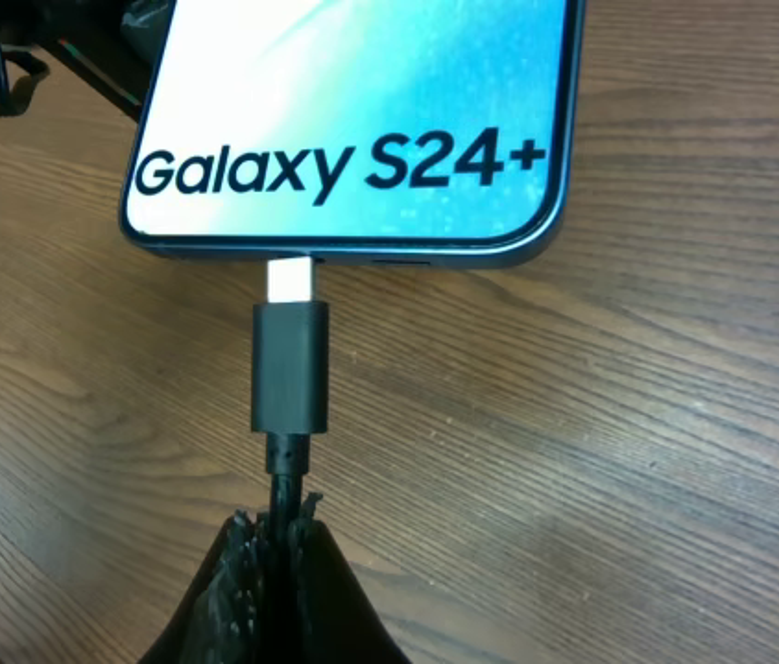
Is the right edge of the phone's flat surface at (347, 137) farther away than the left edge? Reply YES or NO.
NO
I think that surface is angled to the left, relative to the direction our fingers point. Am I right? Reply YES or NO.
YES
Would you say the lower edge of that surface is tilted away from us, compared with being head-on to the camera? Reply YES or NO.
NO
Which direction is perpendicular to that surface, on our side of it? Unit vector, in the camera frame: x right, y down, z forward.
(-0.22, -0.24, -0.94)
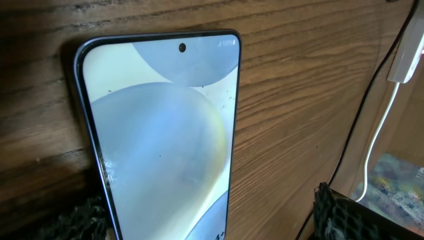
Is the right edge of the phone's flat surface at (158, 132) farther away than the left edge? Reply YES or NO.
YES
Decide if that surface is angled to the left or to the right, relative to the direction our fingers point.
right
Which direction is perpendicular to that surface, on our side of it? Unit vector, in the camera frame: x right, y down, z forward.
(0.65, 0.33, -0.69)
